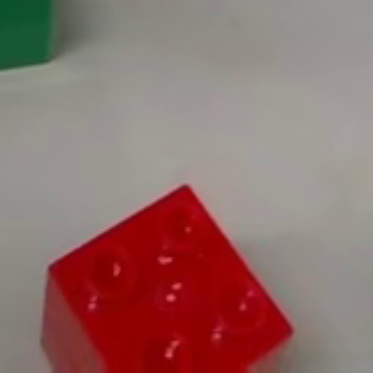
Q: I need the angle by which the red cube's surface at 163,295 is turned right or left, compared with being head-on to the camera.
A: right by 5°
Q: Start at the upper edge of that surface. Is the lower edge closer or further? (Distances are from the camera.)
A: closer
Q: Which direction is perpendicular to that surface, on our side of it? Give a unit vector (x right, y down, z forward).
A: x=0.10, y=-0.47, z=-0.87
